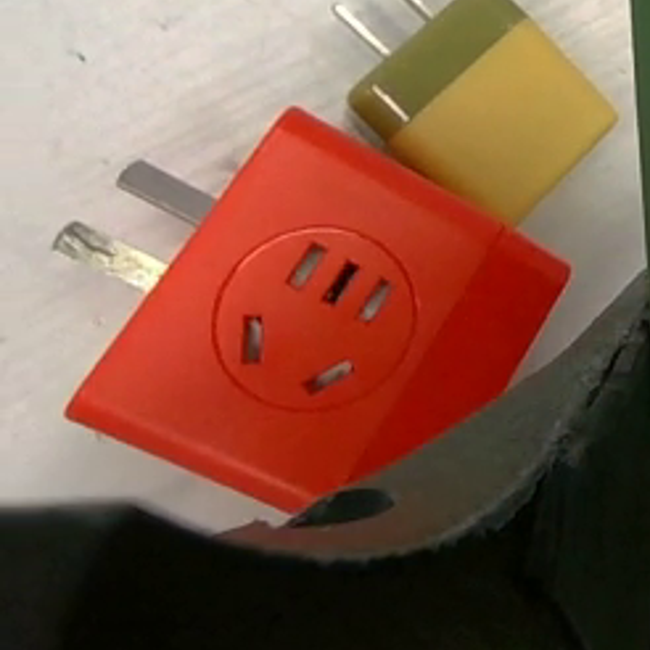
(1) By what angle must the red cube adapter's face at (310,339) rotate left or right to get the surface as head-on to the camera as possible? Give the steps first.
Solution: Normal (right, down, forward): x=-0.01, y=0.04, z=-1.00
Result: turn it 1° right
